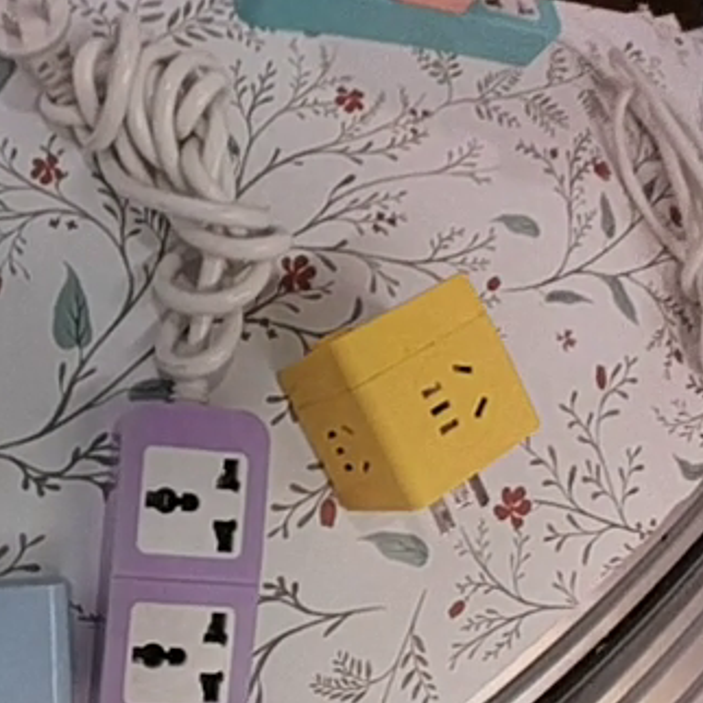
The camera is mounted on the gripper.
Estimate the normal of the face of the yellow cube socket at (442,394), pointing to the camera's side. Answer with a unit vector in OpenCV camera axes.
x=0.40, y=-0.20, z=-0.89

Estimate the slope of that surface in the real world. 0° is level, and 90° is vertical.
0 deg

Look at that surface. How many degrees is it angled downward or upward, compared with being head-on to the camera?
upward by 9 deg

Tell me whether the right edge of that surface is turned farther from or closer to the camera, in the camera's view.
farther from the camera

